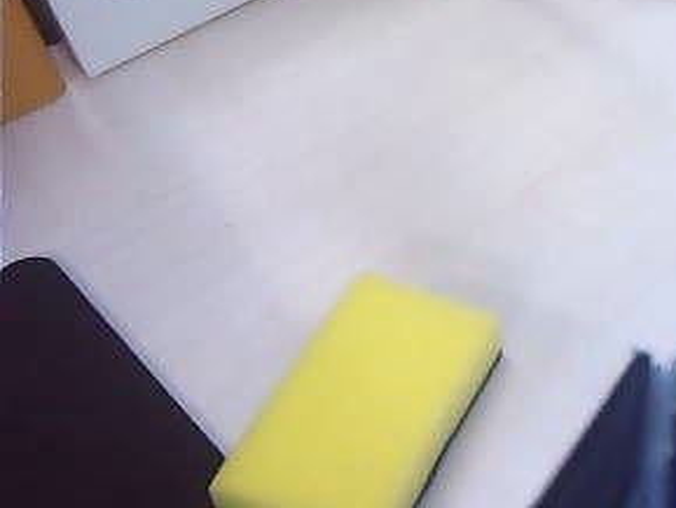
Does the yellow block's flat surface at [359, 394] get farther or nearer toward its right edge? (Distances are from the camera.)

Nearer

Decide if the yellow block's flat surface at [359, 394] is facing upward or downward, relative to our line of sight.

Up

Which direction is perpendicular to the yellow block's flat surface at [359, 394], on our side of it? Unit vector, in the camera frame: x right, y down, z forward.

[-0.17, -0.56, -0.81]

